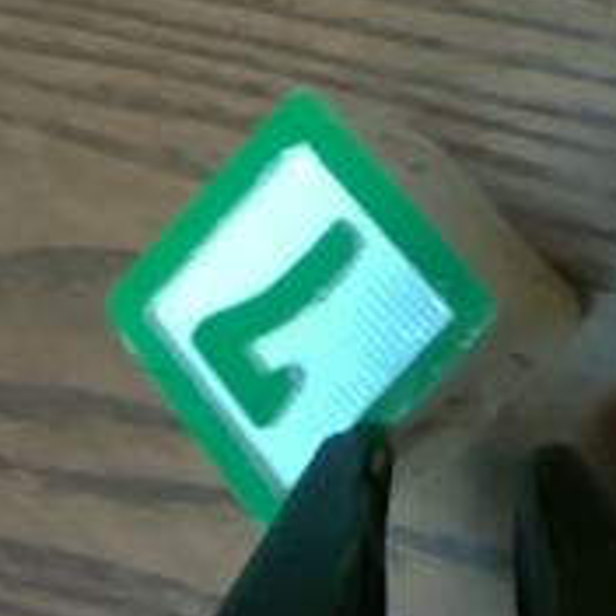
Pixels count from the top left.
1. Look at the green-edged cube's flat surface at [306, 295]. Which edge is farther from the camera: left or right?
the left edge
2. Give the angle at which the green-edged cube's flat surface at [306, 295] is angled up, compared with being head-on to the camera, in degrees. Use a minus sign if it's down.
2
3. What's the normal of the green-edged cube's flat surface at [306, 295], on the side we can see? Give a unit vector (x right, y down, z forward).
[-0.43, -0.03, -0.90]
